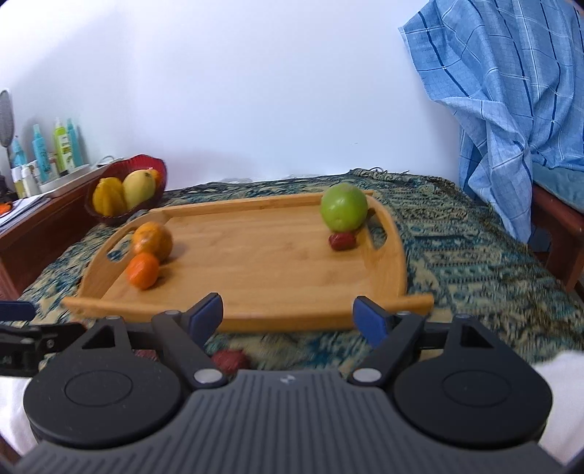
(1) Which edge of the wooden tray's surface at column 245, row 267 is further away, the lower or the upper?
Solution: upper
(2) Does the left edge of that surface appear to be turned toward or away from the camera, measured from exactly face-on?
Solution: away
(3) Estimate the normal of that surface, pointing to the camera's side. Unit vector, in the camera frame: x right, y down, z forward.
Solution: (-0.10, -0.86, -0.49)
